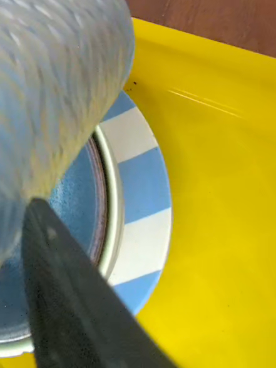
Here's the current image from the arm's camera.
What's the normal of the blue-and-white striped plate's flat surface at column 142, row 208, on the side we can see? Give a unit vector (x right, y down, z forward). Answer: x=-0.07, y=-0.11, z=-0.99
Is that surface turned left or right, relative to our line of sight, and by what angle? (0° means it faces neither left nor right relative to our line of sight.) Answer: 4° left
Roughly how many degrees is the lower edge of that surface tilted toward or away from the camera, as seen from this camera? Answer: 4° toward the camera
